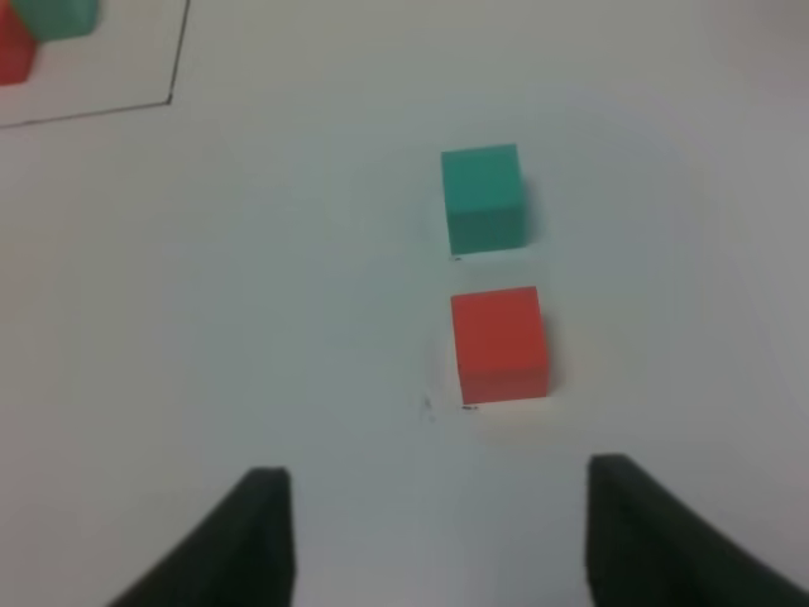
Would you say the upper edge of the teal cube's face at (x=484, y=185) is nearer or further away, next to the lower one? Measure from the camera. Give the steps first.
Normal (right, down, forward): [-0.13, -0.46, -0.88]
Result: Further away.

